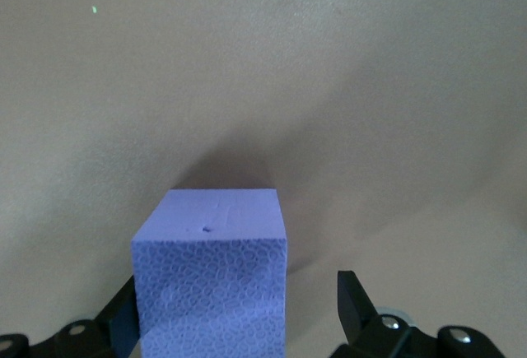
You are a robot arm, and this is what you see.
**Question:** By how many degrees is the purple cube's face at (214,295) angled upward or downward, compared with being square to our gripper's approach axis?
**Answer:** 7 degrees down

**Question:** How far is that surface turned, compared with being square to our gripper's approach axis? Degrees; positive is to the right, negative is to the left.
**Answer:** 0

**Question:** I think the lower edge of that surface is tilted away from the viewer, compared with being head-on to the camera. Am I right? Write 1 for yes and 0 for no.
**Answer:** 1

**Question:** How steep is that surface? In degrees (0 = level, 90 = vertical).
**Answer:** 2 degrees

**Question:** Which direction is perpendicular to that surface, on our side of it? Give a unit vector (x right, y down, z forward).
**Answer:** (0.01, 0.29, -0.96)

